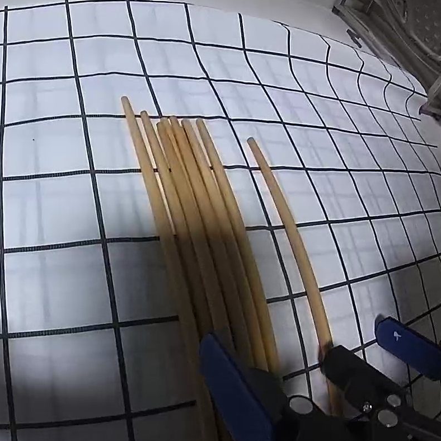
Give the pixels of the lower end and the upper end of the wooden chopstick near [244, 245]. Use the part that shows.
[274, 375] and [197, 119]
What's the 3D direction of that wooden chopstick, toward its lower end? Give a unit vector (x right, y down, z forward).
(0.28, 0.89, -0.37)
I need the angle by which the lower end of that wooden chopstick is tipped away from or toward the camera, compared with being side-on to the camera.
Toward by 19 deg
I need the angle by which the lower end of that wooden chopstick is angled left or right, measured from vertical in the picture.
Right by 17 deg
